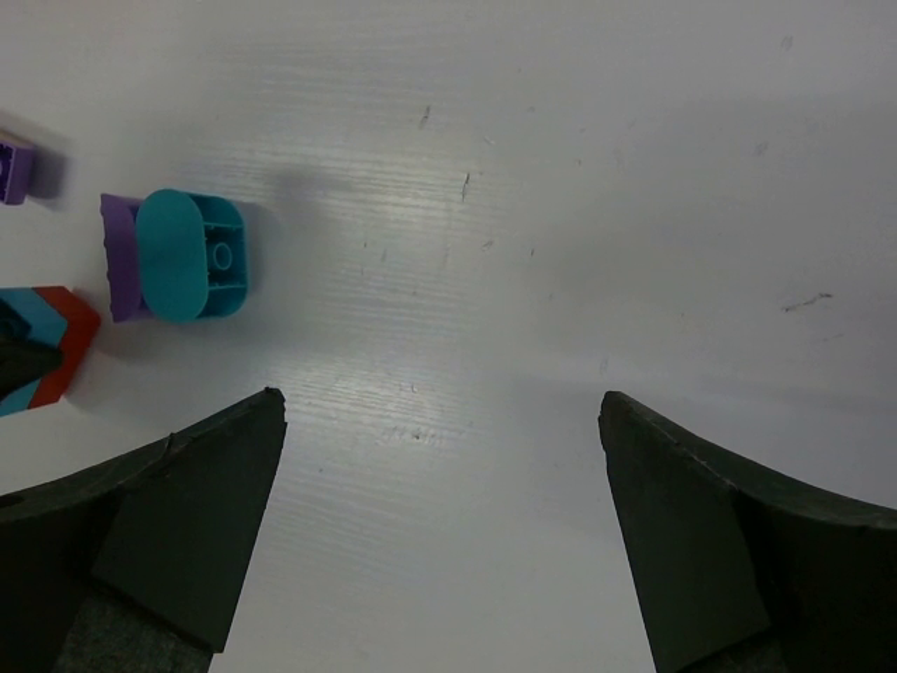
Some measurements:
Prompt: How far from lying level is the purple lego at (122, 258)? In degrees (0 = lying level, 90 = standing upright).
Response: 0°

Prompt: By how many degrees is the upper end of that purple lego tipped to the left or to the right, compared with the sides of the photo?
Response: 5° to the left

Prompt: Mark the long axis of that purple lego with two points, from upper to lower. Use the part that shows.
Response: (116, 194) and (128, 321)

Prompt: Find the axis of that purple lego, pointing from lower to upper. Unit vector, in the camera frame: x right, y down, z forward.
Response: (-0.03, -0.99, -0.12)

